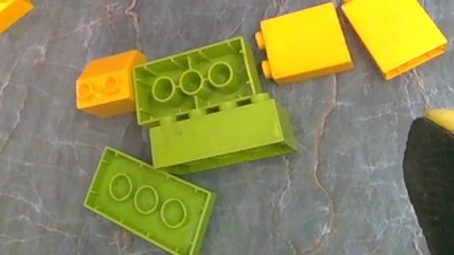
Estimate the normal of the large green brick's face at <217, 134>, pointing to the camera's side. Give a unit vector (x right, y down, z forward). x=-0.28, y=-0.15, z=-0.95
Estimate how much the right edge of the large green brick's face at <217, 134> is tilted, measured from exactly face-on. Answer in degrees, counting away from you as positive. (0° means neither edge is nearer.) -18
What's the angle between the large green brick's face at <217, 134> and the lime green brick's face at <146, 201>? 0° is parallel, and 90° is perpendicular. 1 degree
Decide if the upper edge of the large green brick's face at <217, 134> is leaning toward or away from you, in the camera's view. away
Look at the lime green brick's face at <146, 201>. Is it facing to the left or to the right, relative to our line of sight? left
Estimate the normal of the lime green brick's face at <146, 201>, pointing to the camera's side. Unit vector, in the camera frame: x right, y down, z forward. x=-0.31, y=-0.16, z=-0.94
